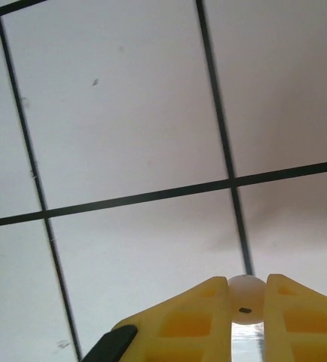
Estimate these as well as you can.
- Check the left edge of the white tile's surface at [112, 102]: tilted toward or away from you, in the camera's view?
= away from me
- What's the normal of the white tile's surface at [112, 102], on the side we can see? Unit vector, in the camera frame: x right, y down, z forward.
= (-0.42, 0.10, -0.90)
